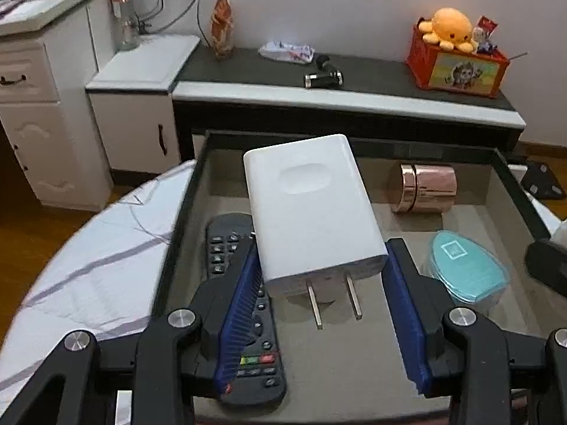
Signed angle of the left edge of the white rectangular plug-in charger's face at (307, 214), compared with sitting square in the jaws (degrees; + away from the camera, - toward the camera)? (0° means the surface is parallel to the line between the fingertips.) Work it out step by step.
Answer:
Normal (right, down, forward): x=-0.11, y=-0.52, z=-0.85
Line between the fingertips: x=1.00, y=0.01, z=-0.08
Result: 3
